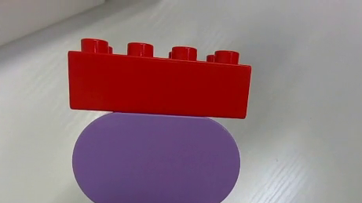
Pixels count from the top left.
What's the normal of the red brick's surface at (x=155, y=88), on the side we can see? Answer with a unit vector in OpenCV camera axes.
(0.11, 0.05, -0.99)
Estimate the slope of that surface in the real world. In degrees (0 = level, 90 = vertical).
21 degrees
